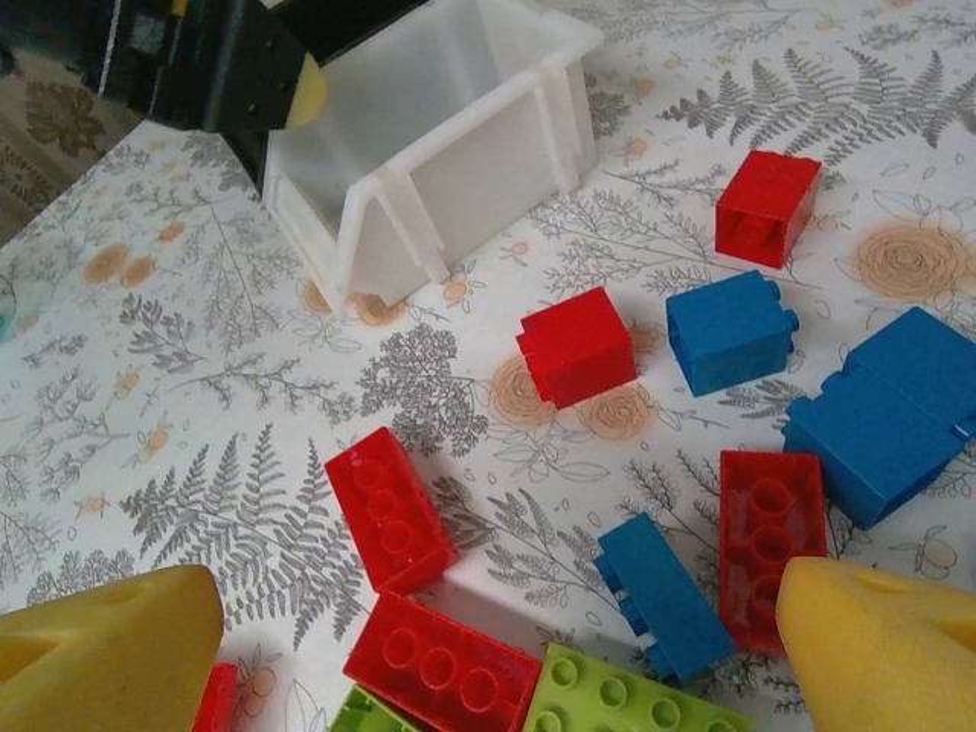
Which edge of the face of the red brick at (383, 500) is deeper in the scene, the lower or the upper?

the upper edge

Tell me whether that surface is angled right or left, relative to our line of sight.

left

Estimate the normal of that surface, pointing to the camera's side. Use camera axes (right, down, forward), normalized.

(-0.21, -0.51, -0.83)

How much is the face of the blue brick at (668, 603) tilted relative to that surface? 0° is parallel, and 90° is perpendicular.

6 deg

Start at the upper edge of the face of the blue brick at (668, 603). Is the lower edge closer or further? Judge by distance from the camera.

closer

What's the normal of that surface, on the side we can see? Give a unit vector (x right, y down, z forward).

(-0.30, -0.53, -0.79)

